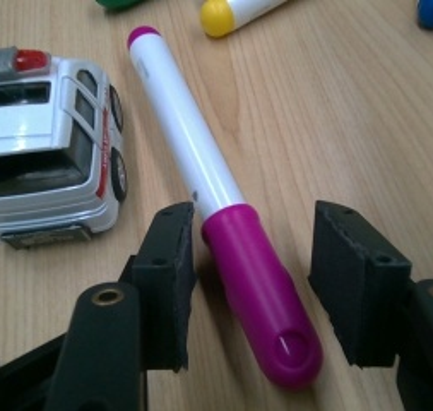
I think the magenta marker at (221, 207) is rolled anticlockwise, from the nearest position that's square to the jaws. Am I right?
yes
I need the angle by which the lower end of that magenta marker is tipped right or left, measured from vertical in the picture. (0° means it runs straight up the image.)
right by 25 degrees
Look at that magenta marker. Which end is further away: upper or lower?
upper
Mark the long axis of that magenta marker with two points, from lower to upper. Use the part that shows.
(303, 387) and (139, 27)
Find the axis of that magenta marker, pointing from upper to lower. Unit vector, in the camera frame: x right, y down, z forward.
(0.37, 0.82, -0.43)
